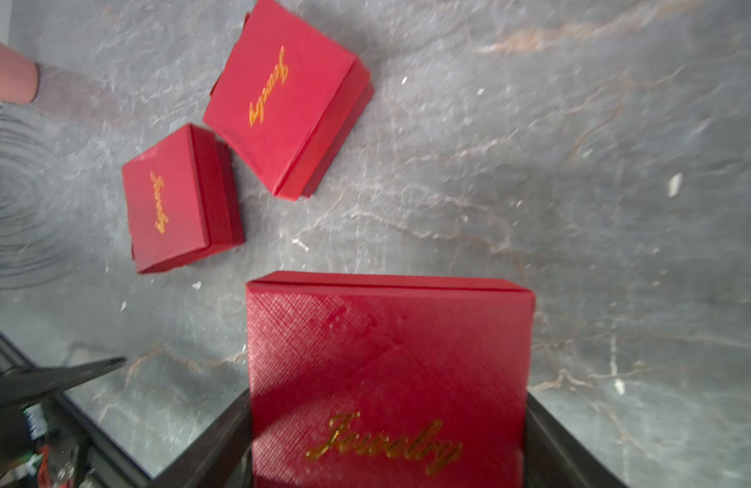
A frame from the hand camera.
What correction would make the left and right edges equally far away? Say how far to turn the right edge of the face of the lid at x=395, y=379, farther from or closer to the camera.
0°
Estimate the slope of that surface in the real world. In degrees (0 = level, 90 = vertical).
20°
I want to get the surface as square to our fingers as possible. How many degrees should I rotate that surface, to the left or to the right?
turn it 2° right
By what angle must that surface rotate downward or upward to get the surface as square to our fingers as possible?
turn it 26° down
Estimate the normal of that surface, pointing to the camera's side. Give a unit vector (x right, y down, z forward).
(-0.07, 0.01, -1.00)
